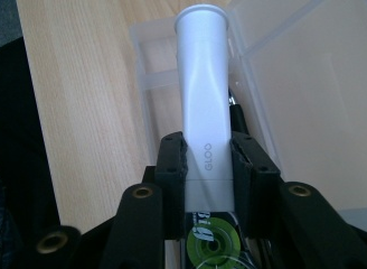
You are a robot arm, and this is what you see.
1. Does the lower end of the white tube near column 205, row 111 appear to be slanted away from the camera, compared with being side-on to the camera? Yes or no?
no
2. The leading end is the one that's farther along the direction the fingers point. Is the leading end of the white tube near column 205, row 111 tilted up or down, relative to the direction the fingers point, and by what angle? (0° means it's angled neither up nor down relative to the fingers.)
up by 63 deg
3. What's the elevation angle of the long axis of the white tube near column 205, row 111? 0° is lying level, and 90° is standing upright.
5 deg
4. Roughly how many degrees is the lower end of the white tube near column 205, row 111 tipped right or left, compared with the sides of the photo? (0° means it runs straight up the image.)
right by 3 deg
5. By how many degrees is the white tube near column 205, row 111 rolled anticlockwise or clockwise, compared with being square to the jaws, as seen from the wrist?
anticlockwise by 3 deg
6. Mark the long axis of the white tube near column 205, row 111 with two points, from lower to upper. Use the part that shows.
column 211, row 211 and column 199, row 4
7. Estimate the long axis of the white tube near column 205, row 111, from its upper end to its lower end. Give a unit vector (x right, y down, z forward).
(0.04, 0.98, -0.17)
